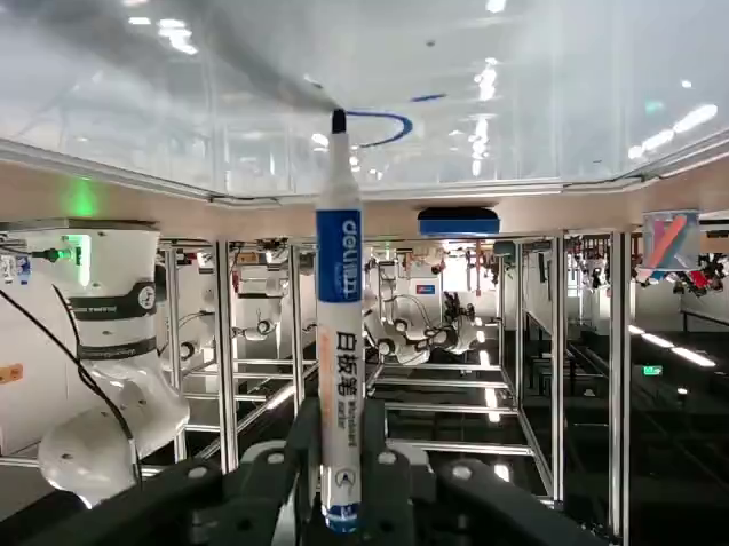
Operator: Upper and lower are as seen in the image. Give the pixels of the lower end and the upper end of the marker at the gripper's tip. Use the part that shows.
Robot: (x=342, y=533) and (x=336, y=109)
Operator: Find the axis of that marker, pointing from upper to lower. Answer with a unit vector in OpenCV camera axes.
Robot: x=0.01, y=0.99, z=0.11
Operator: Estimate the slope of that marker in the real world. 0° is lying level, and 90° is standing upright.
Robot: 87 degrees
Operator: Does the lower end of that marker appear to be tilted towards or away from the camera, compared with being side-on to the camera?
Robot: away from the camera
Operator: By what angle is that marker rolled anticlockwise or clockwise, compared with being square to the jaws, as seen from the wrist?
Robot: 0 degrees
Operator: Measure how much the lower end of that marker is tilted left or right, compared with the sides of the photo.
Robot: 1 degree right
